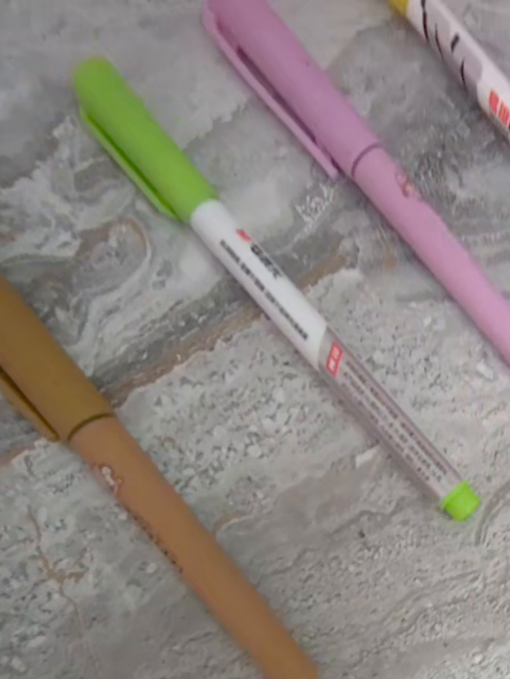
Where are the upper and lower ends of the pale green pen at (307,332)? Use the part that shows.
(73,69) and (470,514)
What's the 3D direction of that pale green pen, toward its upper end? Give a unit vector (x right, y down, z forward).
[-0.61, -0.68, 0.41]
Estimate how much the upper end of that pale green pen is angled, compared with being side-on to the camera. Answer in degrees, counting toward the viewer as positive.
-25
